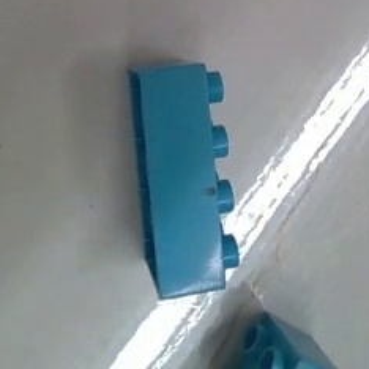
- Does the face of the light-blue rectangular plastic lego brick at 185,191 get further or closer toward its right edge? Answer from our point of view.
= further
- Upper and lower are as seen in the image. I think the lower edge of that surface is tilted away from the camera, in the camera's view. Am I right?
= yes
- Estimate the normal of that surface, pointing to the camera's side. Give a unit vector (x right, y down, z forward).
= x=0.15, y=0.15, z=-0.98
